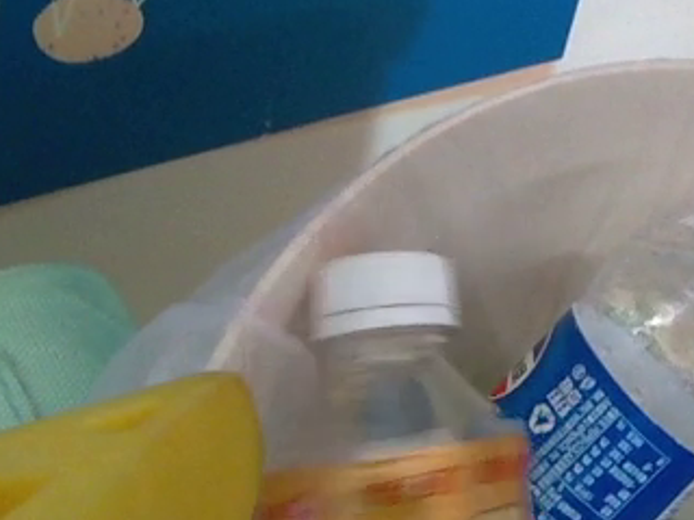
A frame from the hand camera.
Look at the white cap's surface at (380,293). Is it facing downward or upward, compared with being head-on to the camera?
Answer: up
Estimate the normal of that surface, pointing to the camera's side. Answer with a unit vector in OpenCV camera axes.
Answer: [-0.04, -0.26, -0.97]
